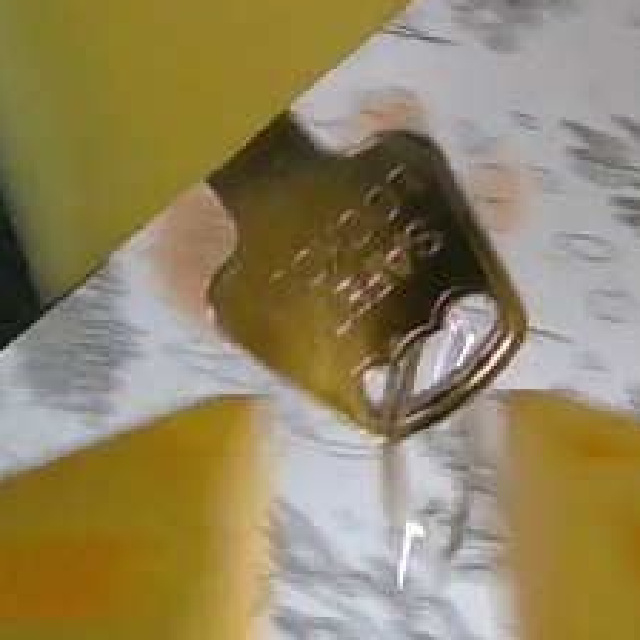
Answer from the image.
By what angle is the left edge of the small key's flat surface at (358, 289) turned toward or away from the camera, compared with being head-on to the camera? away by 8°
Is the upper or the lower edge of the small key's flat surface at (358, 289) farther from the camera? lower
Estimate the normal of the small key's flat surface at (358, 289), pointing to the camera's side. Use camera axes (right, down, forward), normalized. x=-0.16, y=0.30, z=-0.94
